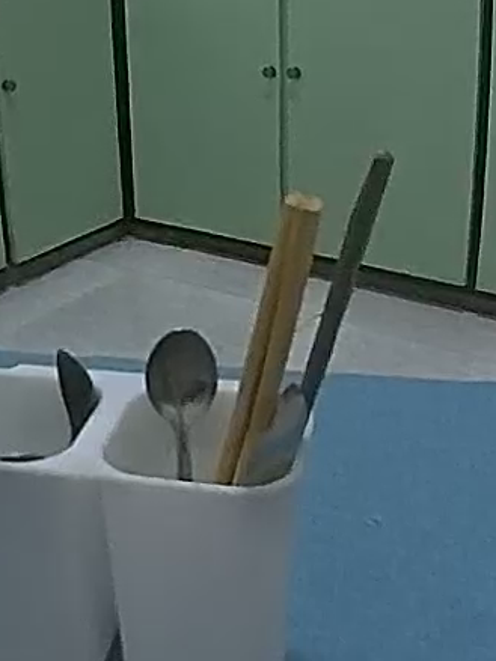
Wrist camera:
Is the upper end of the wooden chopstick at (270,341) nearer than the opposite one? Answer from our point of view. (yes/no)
Yes.

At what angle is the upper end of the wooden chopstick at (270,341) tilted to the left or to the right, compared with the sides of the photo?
Right by 15°.

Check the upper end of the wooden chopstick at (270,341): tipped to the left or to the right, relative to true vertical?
Right.

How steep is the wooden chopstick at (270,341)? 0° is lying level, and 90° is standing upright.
72°.

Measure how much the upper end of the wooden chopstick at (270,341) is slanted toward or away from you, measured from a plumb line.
Toward by 14°.

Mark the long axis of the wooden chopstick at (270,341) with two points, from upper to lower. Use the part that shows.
(309,195) and (229,487)

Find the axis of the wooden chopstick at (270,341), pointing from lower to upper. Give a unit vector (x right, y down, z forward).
[0.19, -0.77, -0.61]

